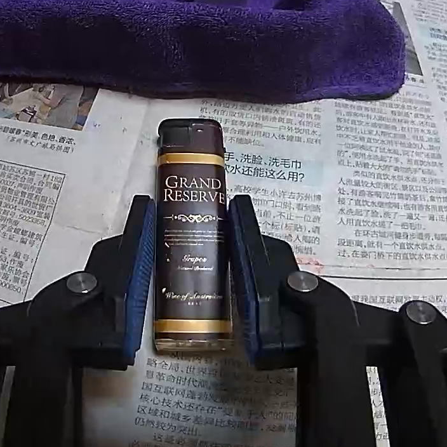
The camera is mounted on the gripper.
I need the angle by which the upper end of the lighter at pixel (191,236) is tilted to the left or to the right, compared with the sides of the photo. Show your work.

Ends: upper (189,118); lower (193,354)
Result: left by 1°

